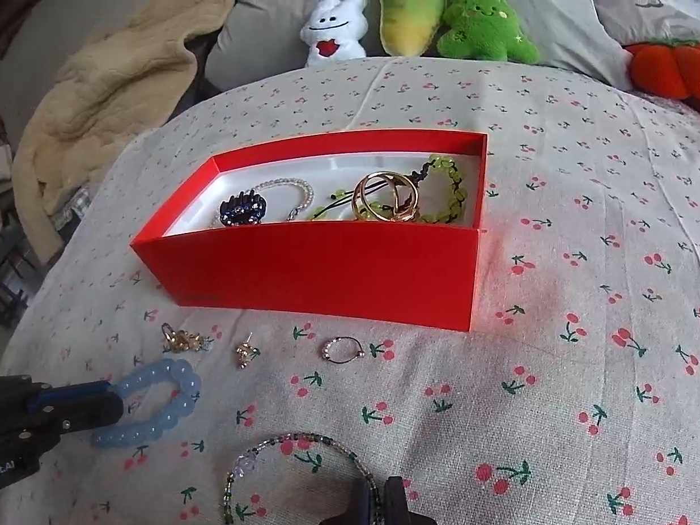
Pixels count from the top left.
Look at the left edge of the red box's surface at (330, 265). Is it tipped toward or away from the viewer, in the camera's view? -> away
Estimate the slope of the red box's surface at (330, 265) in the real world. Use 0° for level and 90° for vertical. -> 90°
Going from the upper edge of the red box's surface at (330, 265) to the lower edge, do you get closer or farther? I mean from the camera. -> farther
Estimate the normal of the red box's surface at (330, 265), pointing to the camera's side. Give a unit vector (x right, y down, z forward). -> [-0.30, 0.67, -0.68]
